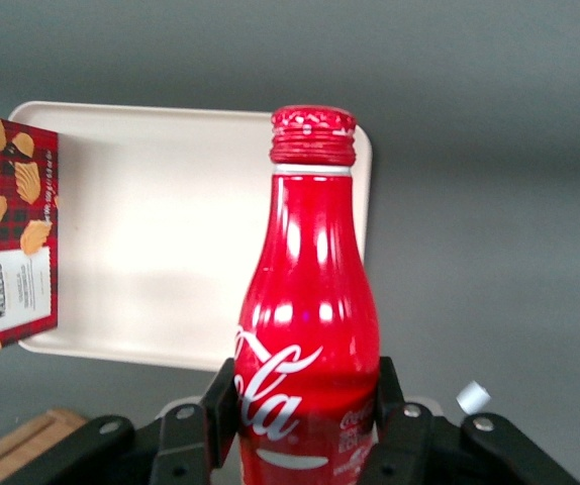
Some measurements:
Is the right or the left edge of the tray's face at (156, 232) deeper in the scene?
The left edge.

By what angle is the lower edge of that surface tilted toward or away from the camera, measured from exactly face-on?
3° away from the camera.

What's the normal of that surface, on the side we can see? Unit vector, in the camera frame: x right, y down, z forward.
x=-0.16, y=0.06, z=-0.98

